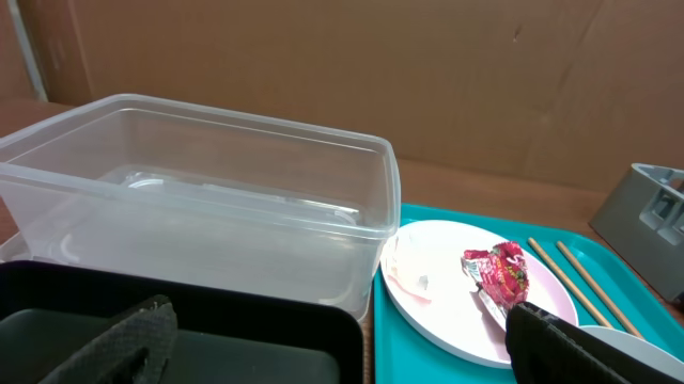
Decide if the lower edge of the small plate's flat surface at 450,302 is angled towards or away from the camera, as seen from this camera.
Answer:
towards the camera
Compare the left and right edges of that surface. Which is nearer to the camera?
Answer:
the left edge
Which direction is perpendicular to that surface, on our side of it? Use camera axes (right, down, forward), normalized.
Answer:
(0.18, -0.84, -0.52)
